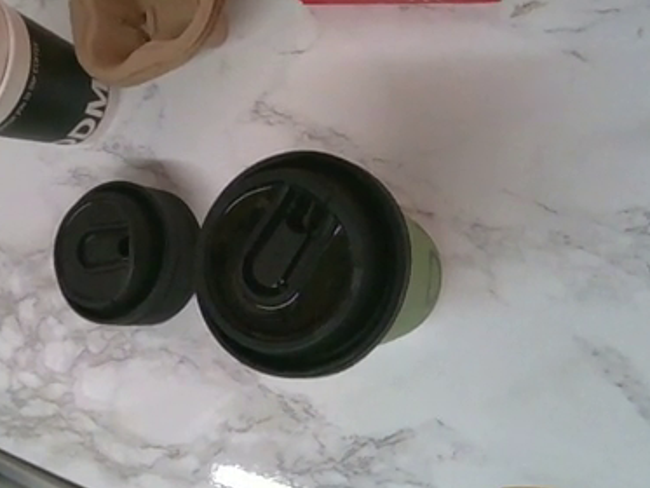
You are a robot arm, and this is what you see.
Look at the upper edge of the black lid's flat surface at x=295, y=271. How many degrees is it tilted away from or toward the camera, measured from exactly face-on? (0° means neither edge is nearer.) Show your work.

Normal (right, down, forward): [-0.37, -0.05, -0.93]
Result: 1° away from the camera.

